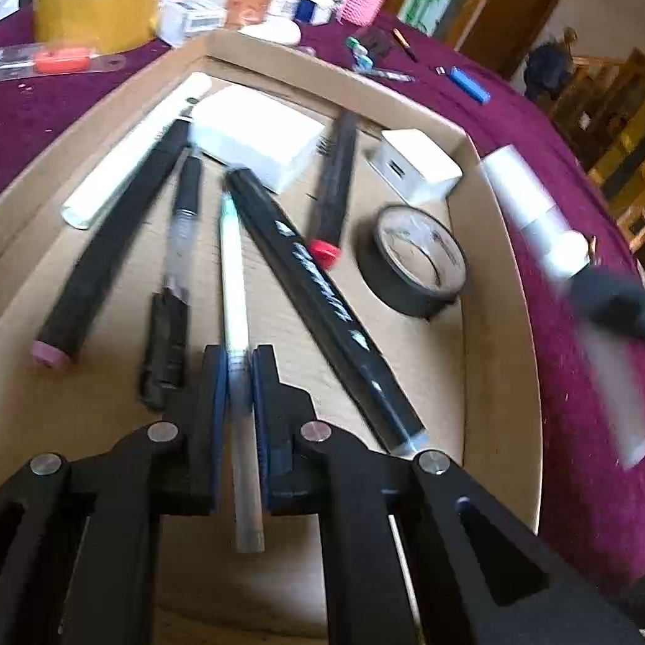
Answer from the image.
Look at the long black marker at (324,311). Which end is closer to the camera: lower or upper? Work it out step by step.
Ends: upper (232,169); lower (410,456)
Axis, lower to upper (right, down, forward): x=-0.51, y=-0.83, z=0.23
Result: Lower.

